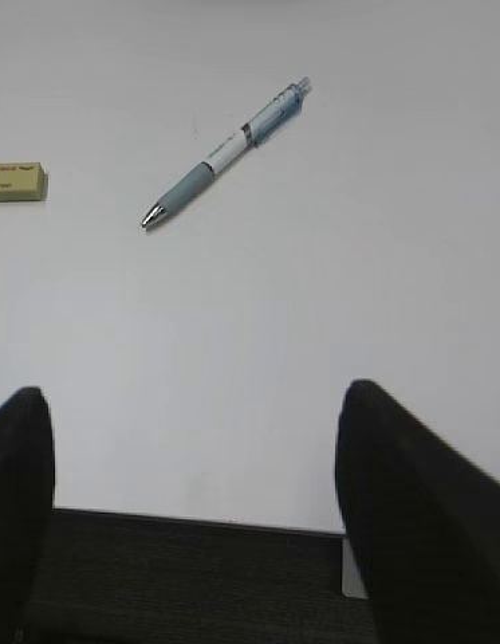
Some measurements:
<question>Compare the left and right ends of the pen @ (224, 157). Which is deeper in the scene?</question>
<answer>right</answer>
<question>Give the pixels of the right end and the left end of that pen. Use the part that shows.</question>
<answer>(311, 83) and (141, 226)</answer>
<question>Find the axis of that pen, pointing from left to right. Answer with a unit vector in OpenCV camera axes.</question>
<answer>(0.68, -0.66, 0.32)</answer>
